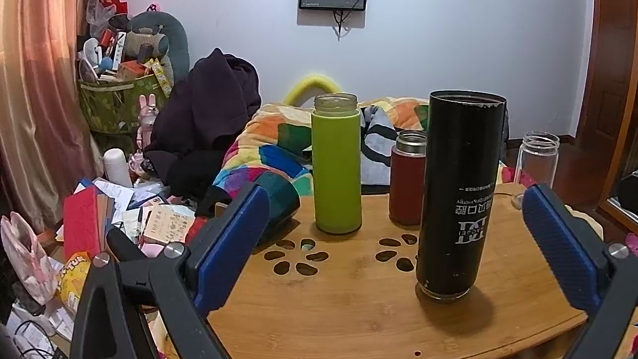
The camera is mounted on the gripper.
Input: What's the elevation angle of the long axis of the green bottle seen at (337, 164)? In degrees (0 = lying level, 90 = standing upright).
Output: 88°.
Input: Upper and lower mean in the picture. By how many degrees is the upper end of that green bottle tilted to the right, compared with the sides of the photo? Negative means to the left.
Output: -2
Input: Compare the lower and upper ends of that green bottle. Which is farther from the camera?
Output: The lower end.
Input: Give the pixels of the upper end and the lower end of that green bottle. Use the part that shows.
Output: (336, 93) and (341, 234)
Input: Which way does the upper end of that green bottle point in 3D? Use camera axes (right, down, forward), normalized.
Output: [-0.05, -0.91, -0.41]
